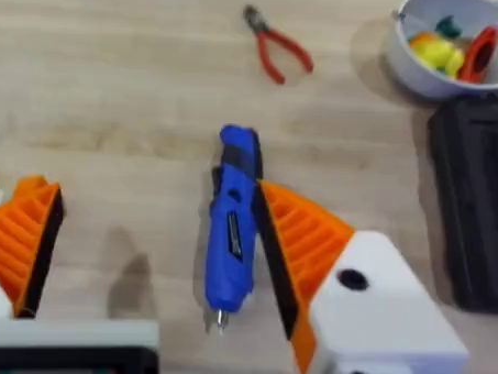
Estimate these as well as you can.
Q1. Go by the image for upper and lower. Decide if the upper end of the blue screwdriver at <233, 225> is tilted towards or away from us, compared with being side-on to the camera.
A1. Away.

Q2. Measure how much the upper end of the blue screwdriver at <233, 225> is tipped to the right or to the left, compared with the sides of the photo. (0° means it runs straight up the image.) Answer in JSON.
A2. {"direction": "right", "degrees": 4}

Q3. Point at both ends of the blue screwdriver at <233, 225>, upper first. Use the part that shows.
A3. <240, 125> and <224, 332>

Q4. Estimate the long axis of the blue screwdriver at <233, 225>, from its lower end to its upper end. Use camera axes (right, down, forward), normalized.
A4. (0.06, -0.91, 0.41)

